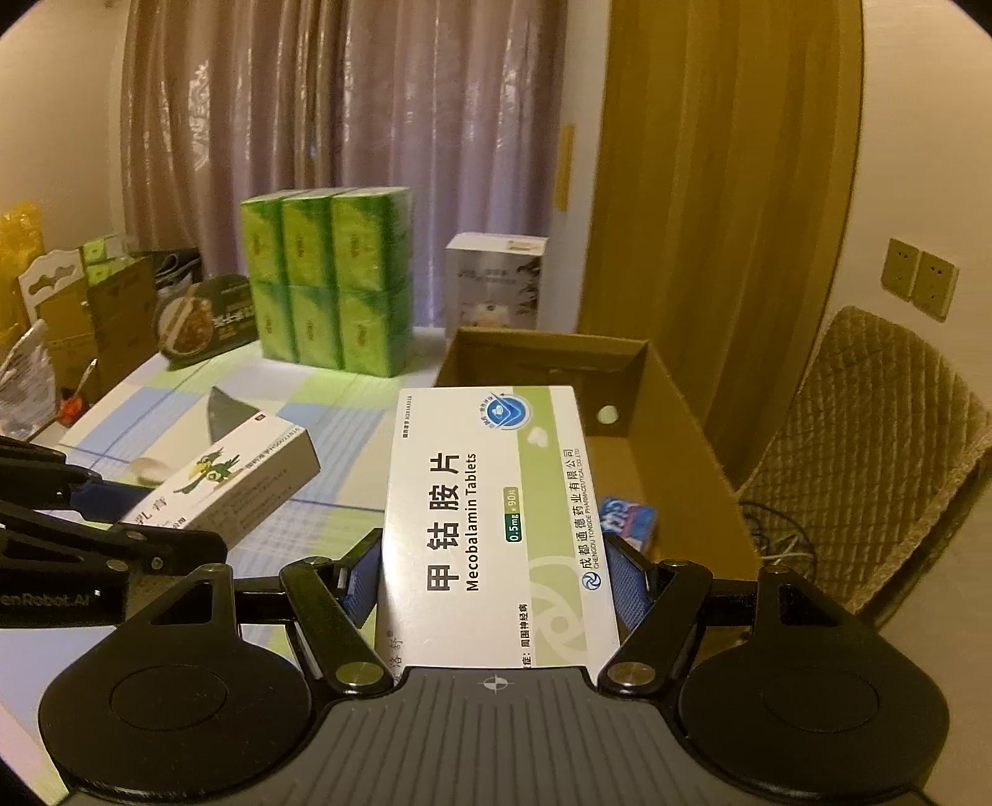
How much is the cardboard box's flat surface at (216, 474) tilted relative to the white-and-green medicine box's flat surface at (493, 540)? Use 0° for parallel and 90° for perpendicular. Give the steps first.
Normal (right, down, forward): x=-0.01, y=-0.81, z=-0.59
Other normal: x=0.03, y=-0.69, z=-0.73
Result: 11°

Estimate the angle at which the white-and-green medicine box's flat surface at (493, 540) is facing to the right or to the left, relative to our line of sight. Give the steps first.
Normal (right, down, forward): x=0.03, y=-0.69, z=-0.73
Result: Right by 1°

